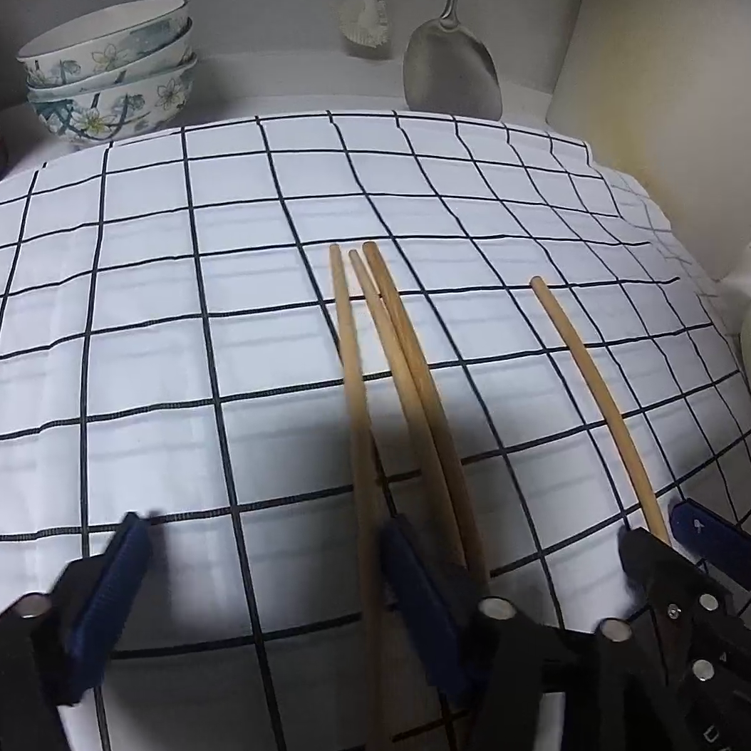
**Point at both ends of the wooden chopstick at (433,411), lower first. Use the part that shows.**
(482,586) and (367,241)

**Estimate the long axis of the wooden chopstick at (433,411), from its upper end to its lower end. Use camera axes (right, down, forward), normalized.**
(0.25, 0.82, -0.52)

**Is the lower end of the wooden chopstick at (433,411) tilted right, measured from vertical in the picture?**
Yep

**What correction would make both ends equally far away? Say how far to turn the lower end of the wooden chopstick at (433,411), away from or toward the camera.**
Turn it 29° away from the camera

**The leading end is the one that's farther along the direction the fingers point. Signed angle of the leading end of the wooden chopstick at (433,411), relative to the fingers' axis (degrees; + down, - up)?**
-44

